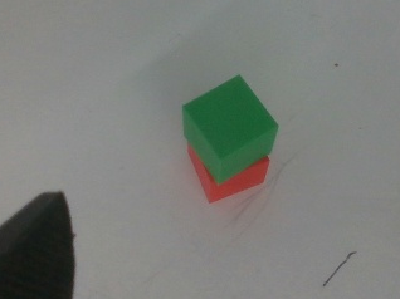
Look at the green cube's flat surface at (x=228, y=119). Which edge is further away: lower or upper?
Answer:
the upper edge
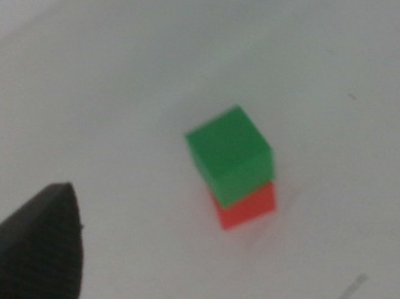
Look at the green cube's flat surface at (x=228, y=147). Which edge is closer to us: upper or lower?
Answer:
the lower edge
